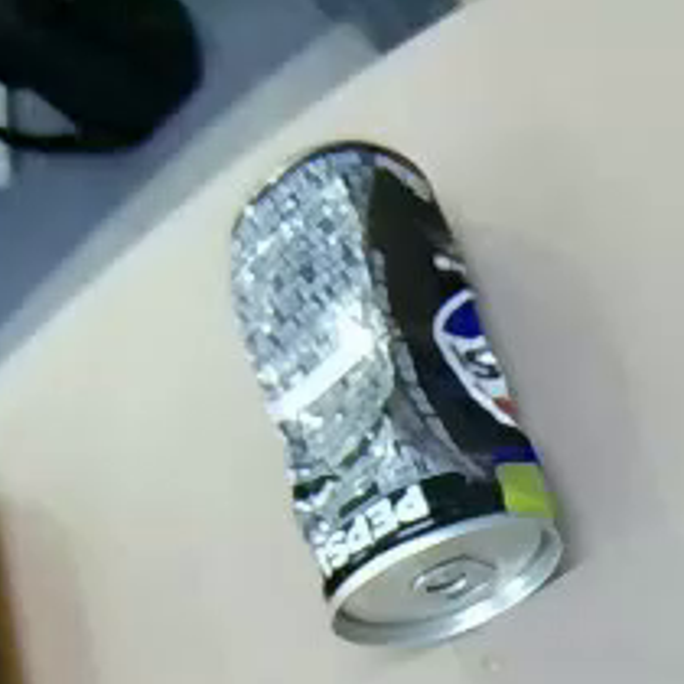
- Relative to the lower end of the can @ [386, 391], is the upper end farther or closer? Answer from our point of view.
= farther
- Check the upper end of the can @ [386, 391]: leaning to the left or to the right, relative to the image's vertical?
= left
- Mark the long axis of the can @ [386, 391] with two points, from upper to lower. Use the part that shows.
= [312, 151] and [471, 627]
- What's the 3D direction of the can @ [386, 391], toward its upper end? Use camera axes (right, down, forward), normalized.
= [-0.26, -0.78, 0.57]
